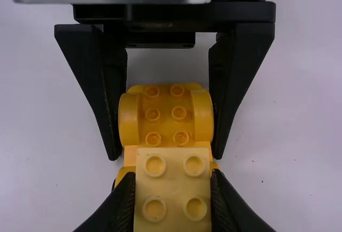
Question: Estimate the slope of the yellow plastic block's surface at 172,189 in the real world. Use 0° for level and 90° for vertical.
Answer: 5°

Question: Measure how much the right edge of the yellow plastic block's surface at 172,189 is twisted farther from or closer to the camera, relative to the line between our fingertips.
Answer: Farther by 3°

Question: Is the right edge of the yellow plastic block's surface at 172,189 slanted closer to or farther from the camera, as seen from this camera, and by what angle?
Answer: Farther by 2°

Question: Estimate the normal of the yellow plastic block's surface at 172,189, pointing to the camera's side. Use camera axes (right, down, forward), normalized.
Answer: [0.03, -0.33, -0.94]

